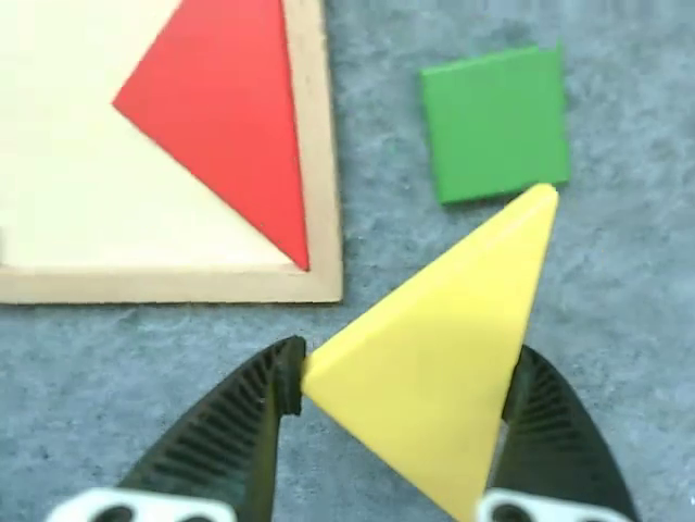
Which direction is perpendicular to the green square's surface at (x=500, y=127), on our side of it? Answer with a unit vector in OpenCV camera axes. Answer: [-0.10, 0.33, -0.94]
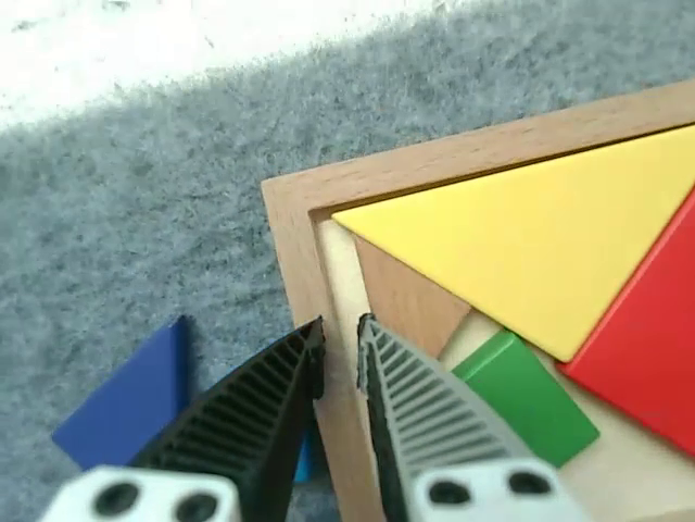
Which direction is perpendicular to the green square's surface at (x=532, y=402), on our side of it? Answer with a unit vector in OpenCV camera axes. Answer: [-0.05, 0.11, -0.99]
